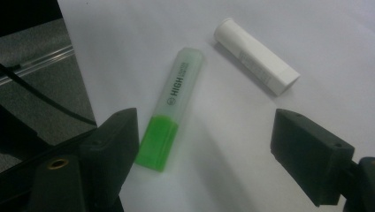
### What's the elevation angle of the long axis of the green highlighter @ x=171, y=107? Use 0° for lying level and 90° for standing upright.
0°.

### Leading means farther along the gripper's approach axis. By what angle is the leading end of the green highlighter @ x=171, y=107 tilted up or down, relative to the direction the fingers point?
Up by 46°.

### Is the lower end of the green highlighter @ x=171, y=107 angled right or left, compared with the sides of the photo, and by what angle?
Left by 22°.

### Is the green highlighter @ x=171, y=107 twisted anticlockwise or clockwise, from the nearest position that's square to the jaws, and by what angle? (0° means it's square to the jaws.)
Clockwise by 24°.

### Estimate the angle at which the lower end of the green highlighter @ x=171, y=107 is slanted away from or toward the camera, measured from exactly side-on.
Toward by 26°.

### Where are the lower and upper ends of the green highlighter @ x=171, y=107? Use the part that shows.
x=147, y=167 and x=194, y=49

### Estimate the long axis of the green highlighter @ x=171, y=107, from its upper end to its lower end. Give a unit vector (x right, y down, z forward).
x=-0.31, y=0.85, z=-0.43

